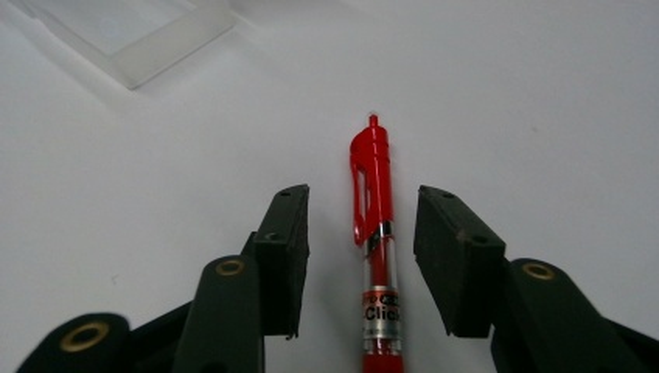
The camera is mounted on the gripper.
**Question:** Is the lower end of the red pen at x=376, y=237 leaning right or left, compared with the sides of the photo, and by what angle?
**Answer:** 4 degrees right

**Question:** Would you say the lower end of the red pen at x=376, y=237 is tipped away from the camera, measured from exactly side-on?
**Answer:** no

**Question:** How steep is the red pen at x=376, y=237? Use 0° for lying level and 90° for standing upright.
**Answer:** 1 degree

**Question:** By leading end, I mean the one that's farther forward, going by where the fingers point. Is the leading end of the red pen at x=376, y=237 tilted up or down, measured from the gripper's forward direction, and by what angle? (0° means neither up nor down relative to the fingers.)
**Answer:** 43 degrees up

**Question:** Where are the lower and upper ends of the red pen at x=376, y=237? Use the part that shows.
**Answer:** x=386, y=372 and x=367, y=116

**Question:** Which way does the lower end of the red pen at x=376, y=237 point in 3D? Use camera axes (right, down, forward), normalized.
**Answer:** x=0.00, y=0.86, z=-0.50

